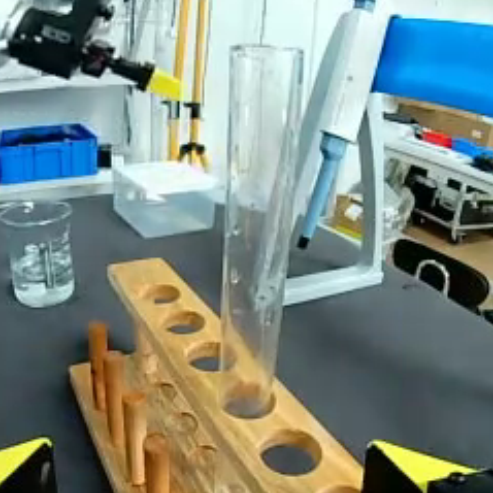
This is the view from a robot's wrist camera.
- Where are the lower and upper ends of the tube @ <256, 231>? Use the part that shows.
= <241, 416> and <265, 46>
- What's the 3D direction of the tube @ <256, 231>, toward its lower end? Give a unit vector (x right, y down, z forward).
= [-0.06, 0.93, 0.37]
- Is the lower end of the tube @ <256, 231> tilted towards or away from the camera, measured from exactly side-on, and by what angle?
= 24 degrees away from the camera
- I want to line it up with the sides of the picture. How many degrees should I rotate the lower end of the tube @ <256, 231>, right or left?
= Turn it 4 degrees right
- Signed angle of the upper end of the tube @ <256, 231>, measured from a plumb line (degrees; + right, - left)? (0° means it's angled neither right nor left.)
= -2
